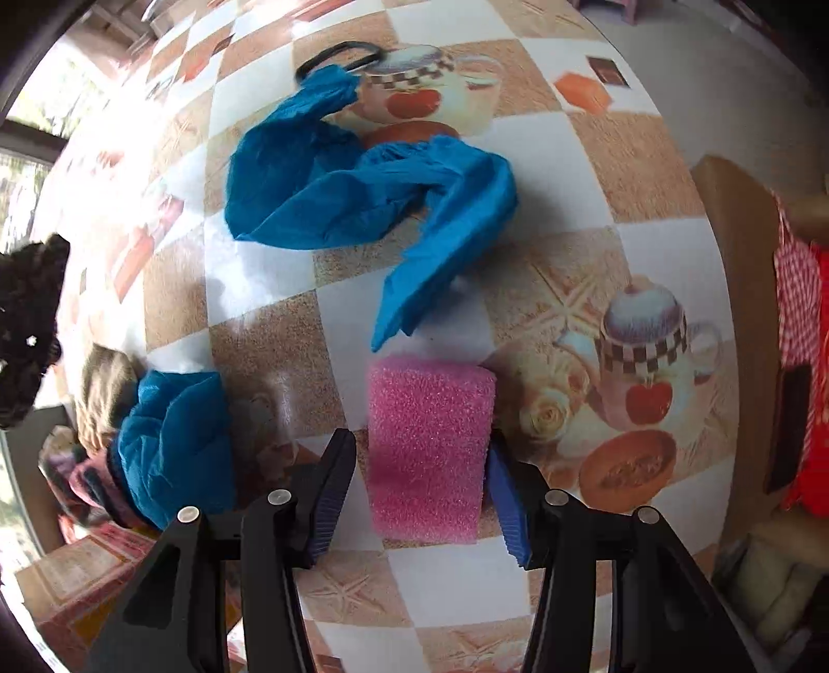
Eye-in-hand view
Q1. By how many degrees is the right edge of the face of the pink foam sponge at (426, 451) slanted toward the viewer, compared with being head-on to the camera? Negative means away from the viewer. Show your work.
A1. Normal (right, down, forward): x=-0.14, y=0.01, z=-0.99
Result: 6

